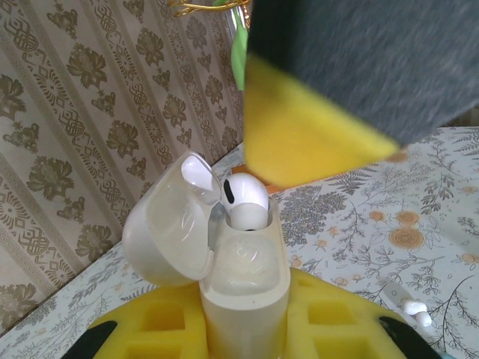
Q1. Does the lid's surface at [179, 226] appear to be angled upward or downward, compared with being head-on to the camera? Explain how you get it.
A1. Normal (right, down, forward): x=0.77, y=-0.60, z=-0.22
Result: Up

